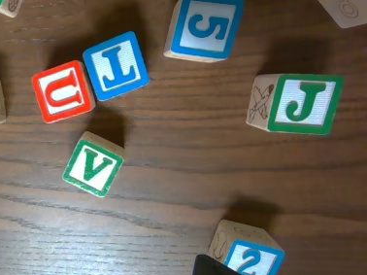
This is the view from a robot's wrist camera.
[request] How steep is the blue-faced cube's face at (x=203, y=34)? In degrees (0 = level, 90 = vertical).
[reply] 1 deg
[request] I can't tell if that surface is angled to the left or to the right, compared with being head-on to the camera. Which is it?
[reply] right
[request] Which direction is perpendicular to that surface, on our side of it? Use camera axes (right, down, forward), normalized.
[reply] x=0.16, y=0.16, z=-0.97
